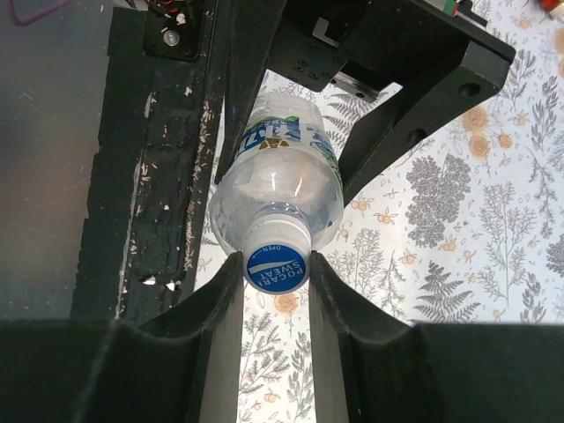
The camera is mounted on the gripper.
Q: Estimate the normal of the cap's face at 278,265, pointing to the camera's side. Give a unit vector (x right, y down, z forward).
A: x=0.04, y=0.43, z=-0.90
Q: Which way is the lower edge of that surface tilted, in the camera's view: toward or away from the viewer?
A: Away from the viewer
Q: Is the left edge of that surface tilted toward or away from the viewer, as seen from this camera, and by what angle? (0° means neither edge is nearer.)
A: Toward the viewer by 2 degrees
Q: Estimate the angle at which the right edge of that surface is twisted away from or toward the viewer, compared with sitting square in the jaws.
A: Away from the viewer by 3 degrees
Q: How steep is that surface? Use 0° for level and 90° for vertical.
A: 29 degrees
